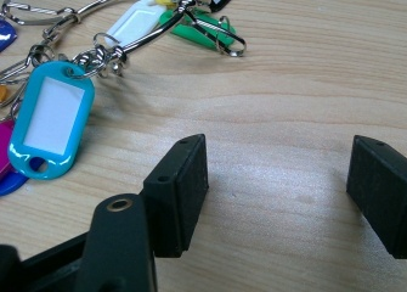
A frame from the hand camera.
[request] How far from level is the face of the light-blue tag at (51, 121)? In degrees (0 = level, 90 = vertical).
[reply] 40 deg
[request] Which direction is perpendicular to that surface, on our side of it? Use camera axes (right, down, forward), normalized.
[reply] (0.04, 0.18, -0.98)
